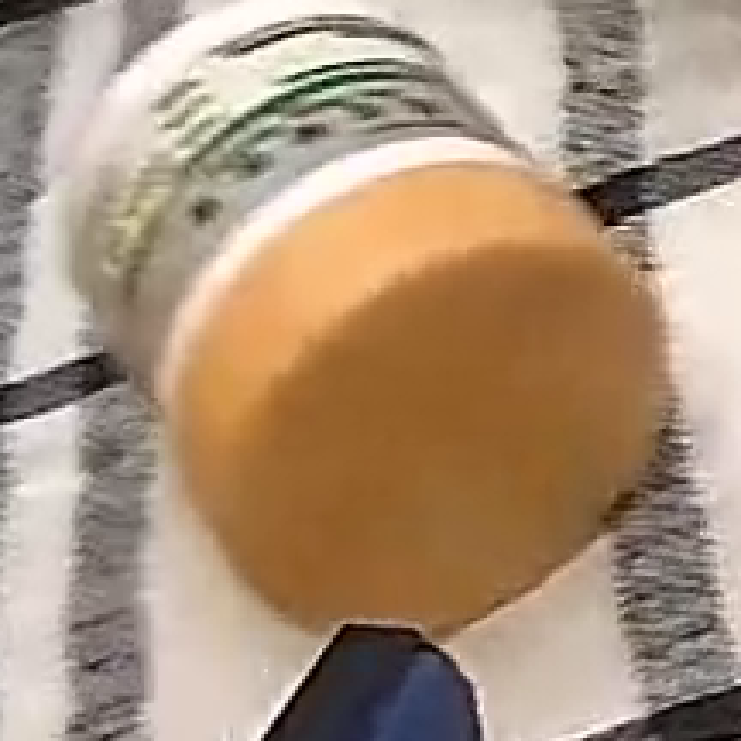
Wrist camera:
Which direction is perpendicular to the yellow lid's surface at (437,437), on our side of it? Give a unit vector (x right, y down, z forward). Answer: [0.41, 0.57, -0.71]
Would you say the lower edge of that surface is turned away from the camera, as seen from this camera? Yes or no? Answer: Yes
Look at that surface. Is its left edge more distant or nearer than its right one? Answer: Nearer
